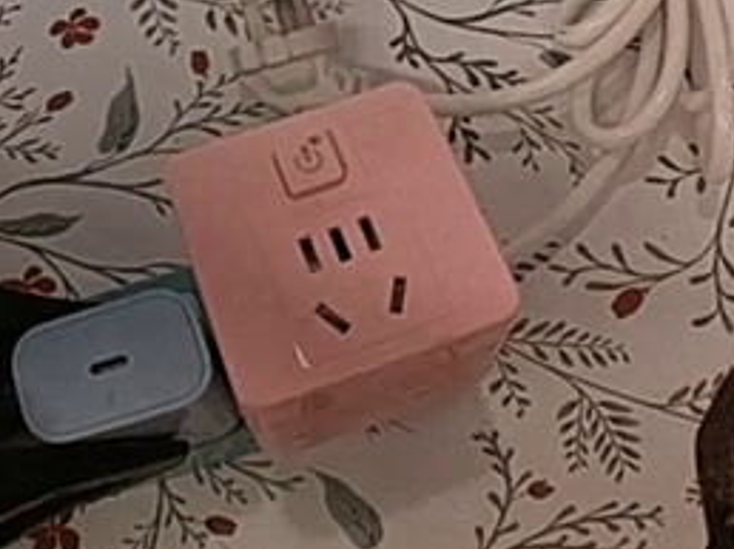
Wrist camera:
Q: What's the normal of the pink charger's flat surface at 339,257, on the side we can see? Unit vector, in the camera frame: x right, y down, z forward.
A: (0.01, -0.28, -0.96)
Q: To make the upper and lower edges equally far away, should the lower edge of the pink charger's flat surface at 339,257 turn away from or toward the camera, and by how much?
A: Turn it 17° away from the camera.
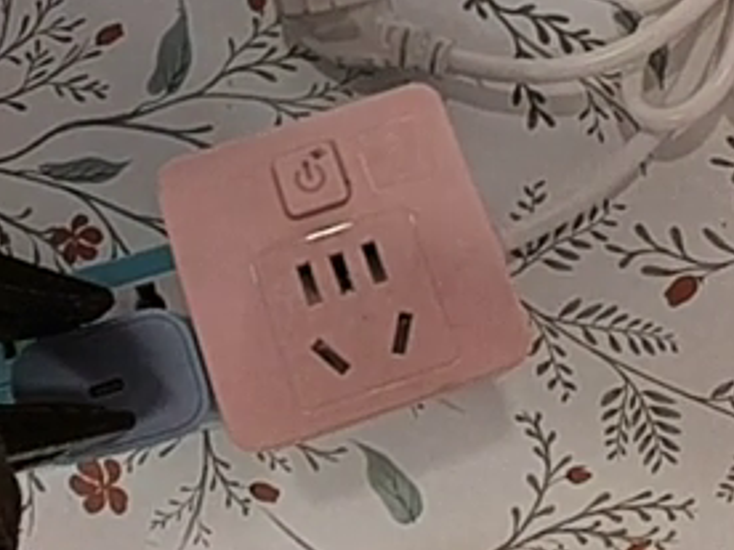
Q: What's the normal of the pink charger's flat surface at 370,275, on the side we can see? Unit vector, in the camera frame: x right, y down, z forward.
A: (-0.04, -0.14, -0.99)
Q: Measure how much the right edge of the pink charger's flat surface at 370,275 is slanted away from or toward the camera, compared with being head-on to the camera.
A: 2° toward.
